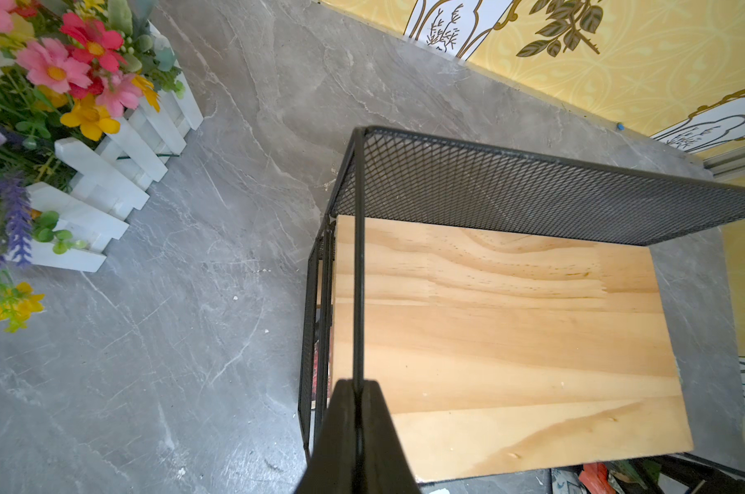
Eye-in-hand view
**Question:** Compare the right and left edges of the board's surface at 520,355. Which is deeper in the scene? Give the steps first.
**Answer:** Normal (right, down, forward): x=0.30, y=-0.23, z=-0.93
Result: Right.

